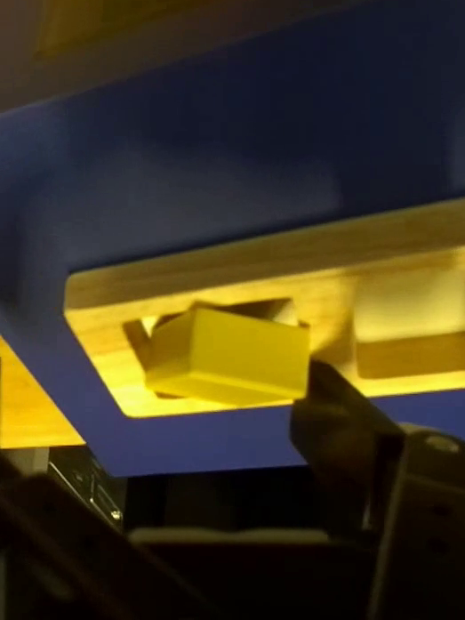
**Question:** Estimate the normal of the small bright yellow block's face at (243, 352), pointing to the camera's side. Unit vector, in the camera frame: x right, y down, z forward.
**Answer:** (0.39, -0.19, -0.90)

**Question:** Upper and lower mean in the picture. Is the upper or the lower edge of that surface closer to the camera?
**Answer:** lower

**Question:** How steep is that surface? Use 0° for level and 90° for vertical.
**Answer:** 65°

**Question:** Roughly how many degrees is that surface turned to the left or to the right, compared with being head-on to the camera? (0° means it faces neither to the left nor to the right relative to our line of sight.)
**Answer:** 24° right

